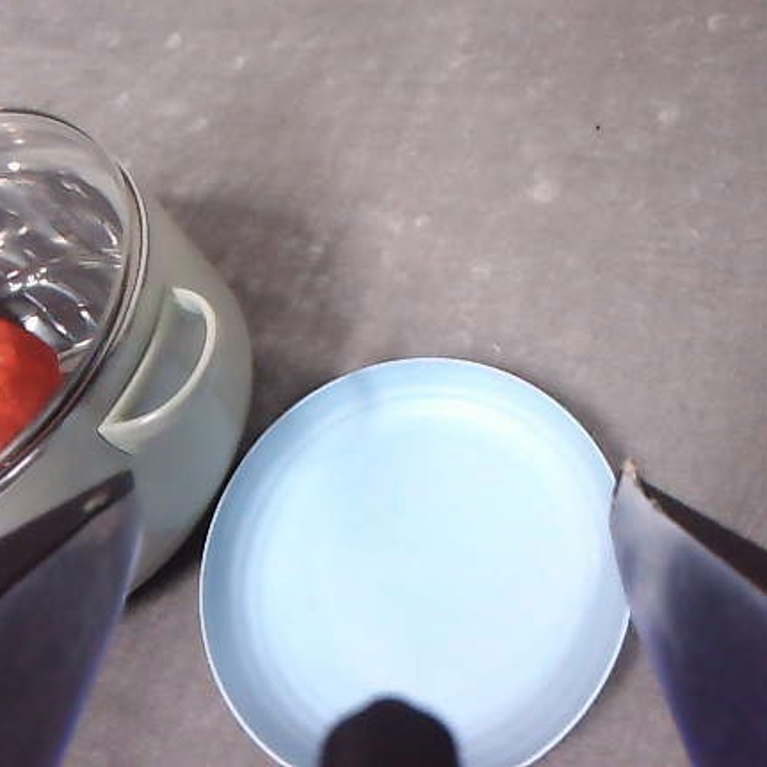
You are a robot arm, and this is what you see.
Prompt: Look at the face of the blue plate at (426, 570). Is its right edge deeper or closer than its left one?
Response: Closer.

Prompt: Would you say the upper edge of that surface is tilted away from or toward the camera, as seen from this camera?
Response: Away.

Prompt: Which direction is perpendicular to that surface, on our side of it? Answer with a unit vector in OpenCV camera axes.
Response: [-0.27, -0.45, -0.85]

